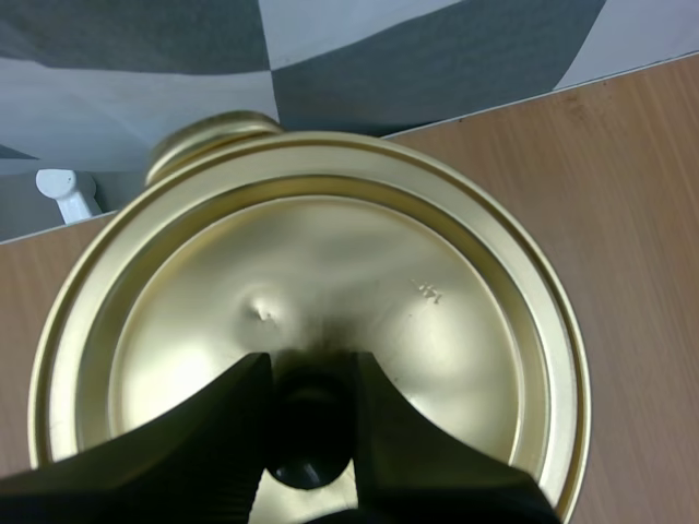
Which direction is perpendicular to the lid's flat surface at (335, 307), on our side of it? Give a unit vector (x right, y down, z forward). x=0.02, y=-0.04, z=-1.00
